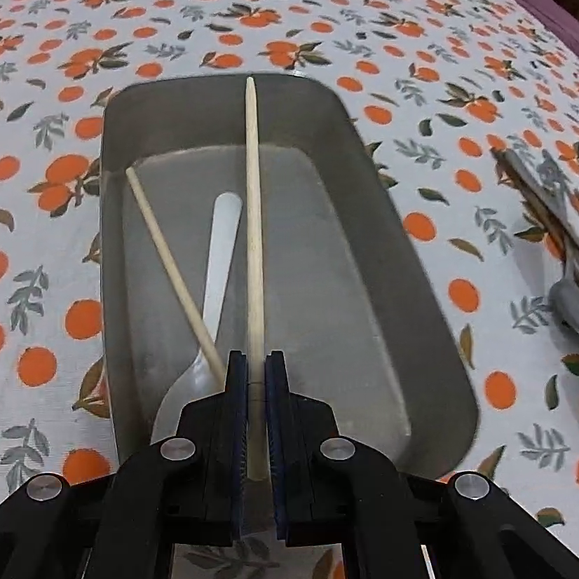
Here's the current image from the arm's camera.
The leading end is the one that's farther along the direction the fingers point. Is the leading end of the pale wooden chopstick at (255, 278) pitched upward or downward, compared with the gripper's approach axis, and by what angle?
39 deg upward
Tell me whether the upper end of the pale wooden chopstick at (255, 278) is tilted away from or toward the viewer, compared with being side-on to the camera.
Away from the viewer
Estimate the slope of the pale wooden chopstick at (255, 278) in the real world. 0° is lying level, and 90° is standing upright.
3 deg
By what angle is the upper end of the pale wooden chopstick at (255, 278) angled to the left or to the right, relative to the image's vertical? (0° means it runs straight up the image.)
1 deg to the left
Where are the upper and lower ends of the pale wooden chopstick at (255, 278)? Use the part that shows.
(251, 76) and (258, 479)
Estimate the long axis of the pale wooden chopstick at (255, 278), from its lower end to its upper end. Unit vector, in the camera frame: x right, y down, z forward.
[-0.06, -0.85, 0.52]
